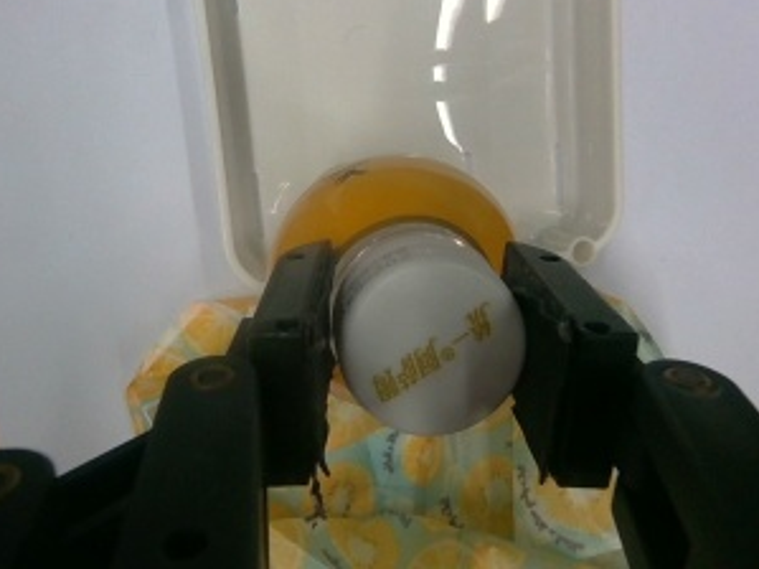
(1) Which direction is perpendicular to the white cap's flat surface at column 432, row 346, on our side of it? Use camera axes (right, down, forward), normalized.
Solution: (0.08, 0.17, -0.98)
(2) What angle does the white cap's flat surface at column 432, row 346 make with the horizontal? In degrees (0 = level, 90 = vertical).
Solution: 6°
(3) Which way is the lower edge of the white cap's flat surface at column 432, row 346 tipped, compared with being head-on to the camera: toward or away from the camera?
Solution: Away
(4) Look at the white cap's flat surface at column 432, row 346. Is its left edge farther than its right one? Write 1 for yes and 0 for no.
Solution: 0
